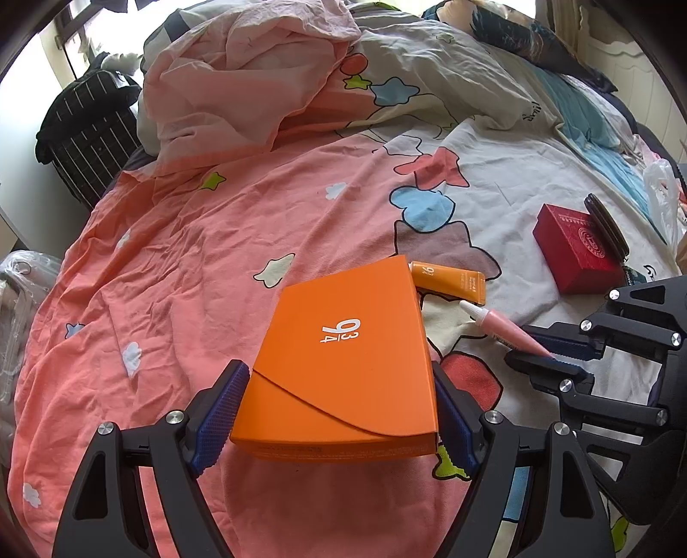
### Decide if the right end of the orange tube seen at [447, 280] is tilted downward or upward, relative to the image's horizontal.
downward

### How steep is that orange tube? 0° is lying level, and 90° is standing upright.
10 deg

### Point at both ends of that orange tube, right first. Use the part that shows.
[488, 290] and [407, 272]

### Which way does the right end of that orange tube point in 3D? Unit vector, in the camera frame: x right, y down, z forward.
x=0.98, y=0.18, z=-0.03

